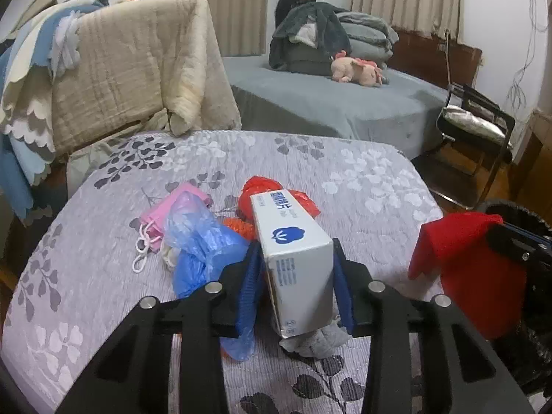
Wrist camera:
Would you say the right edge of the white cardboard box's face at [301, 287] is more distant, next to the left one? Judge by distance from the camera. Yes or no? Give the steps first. Normal (right, down, forward): x=0.17, y=0.27, z=-0.95
Result: yes
